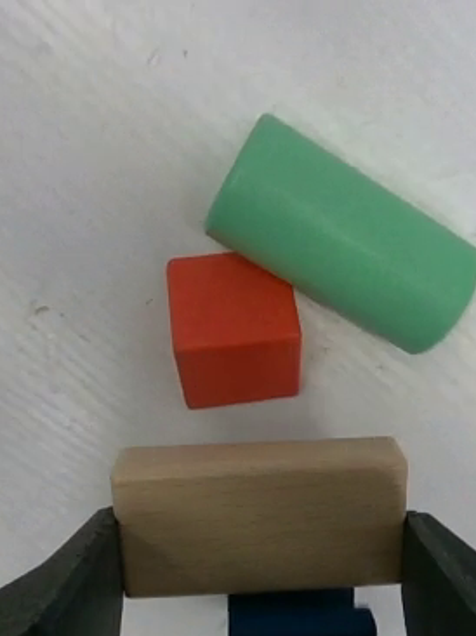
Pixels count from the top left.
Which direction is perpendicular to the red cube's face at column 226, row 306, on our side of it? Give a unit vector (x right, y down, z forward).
x=-0.13, y=-0.49, z=-0.86
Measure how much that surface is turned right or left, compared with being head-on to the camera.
Left by 9 degrees.
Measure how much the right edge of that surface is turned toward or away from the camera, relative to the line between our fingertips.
Toward by 4 degrees.
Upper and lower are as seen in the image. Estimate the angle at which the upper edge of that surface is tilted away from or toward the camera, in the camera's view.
Away by 31 degrees.
